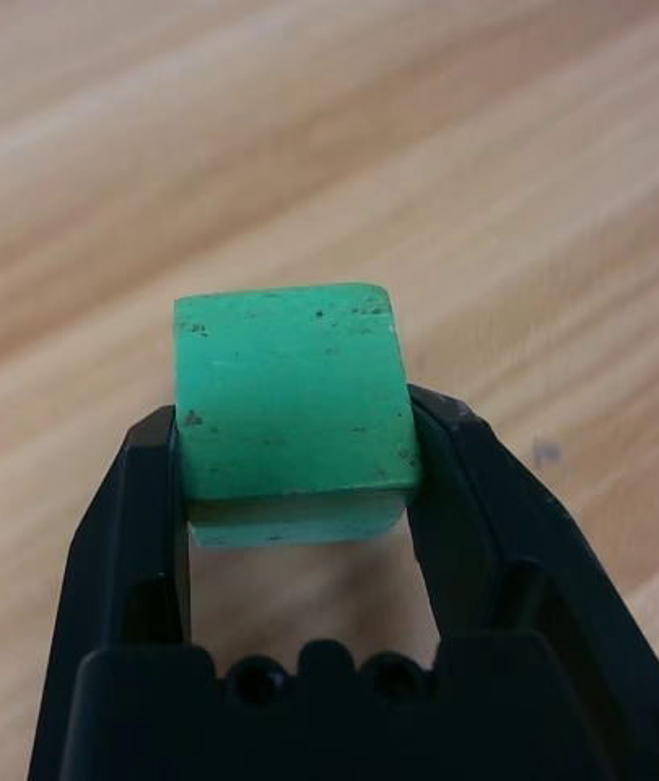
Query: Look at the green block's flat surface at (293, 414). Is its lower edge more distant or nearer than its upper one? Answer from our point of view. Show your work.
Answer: Normal (right, down, forward): (0.11, -0.42, -0.90)
Result: Nearer
